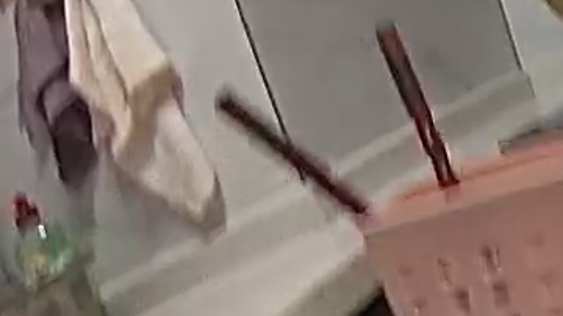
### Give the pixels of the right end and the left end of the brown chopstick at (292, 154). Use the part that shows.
(367, 214) and (217, 95)

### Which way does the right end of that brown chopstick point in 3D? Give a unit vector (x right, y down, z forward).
[0.77, 0.64, 0.06]

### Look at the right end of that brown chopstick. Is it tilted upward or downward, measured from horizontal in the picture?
Down

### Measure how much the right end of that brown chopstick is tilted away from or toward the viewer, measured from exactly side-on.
4° away

